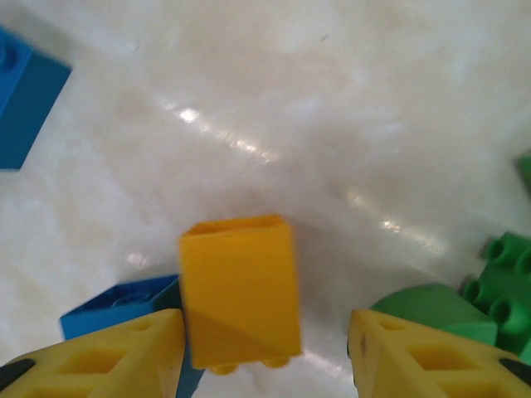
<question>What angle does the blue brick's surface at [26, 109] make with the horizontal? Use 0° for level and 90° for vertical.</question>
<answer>88°</answer>
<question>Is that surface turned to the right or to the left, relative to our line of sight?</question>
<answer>to the right</answer>
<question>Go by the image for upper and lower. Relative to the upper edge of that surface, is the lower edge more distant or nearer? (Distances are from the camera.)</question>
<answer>more distant</answer>
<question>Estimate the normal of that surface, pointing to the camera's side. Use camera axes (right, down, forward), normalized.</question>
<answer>(0.84, 0.54, -0.10)</answer>
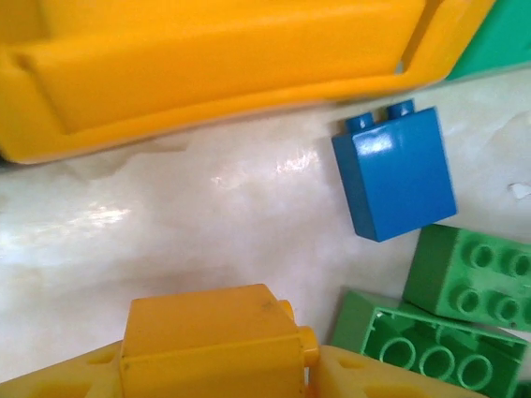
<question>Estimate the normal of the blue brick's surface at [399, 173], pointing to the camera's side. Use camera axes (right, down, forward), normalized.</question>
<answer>(0.24, 0.06, -0.97)</answer>
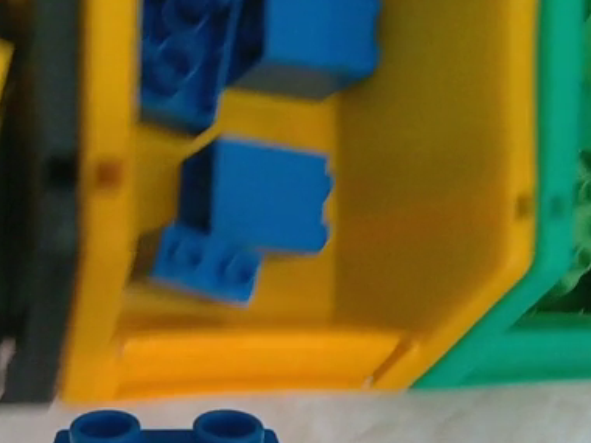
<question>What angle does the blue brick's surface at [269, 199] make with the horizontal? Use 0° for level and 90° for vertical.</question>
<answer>2°</answer>
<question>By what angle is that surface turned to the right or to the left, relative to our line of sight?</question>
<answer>to the right by 28°</answer>
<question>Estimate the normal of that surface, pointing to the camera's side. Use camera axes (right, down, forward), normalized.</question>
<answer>(0.50, -0.13, -0.86)</answer>
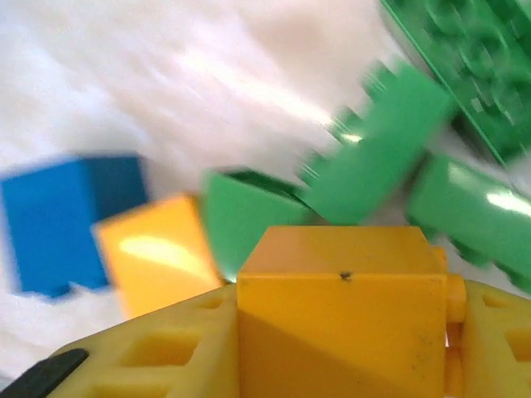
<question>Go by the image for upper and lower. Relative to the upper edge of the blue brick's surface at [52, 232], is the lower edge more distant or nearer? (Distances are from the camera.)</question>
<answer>more distant</answer>
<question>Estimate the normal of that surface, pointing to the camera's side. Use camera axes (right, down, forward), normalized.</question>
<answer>(-0.27, 0.10, -0.96)</answer>
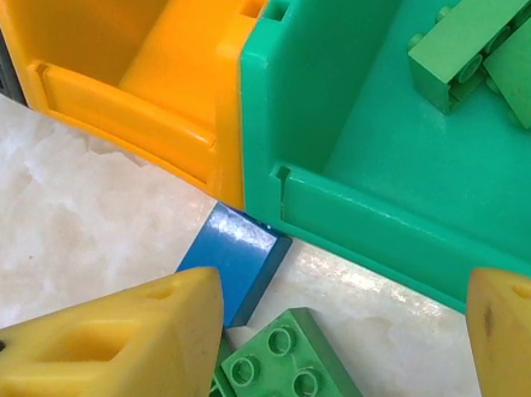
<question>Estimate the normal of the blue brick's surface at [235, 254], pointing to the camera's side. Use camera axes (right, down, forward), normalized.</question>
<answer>(-0.40, -0.19, -0.90)</answer>
